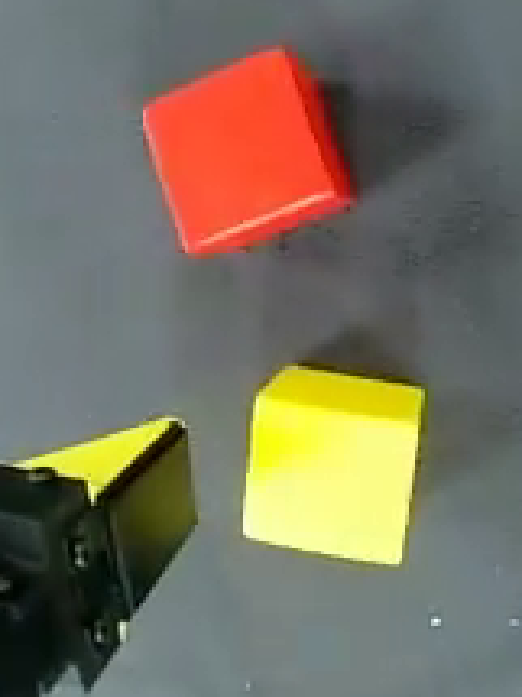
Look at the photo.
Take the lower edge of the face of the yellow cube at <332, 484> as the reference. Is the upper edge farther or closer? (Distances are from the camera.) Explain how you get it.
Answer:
Normal (right, down, forward): [-0.23, 0.16, -0.96]
Result: closer
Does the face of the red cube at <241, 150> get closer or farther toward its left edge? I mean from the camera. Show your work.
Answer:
Normal (right, down, forward): [-0.24, 0.17, -0.96]
Result: farther
